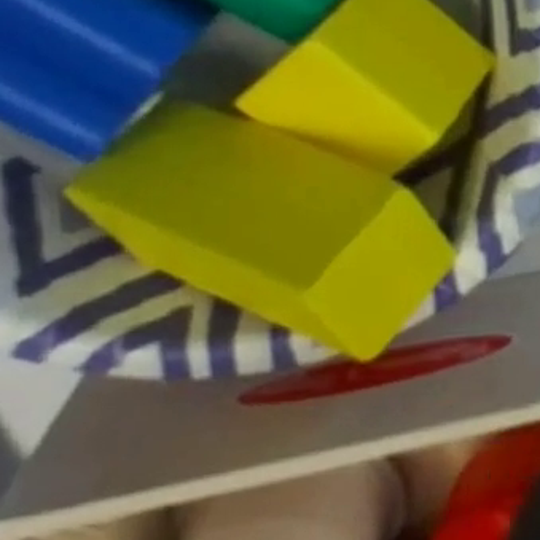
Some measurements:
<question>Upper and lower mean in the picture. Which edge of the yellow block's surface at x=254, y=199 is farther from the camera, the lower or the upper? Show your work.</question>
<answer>Normal (right, down, forward): [-0.22, -0.52, -0.83]
Result: The upper edge</answer>
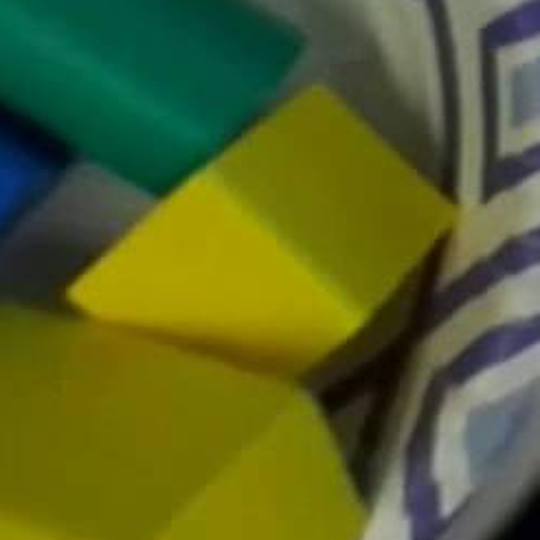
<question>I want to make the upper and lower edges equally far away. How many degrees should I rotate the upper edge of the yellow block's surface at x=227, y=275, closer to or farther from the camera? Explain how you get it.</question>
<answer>Normal (right, down, forward): [-0.38, 0.44, -0.81]
Result: Turn it 29° farther from the camera</answer>
